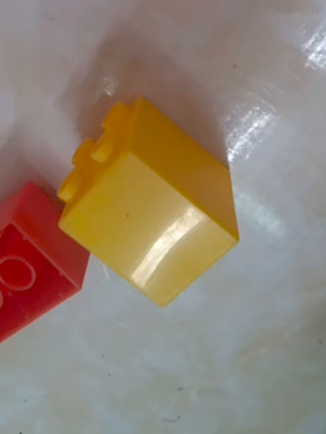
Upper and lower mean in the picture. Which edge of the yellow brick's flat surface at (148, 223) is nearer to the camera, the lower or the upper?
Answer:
upper
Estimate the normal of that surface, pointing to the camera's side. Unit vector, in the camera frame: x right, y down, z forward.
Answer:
[-0.04, 0.61, -0.79]
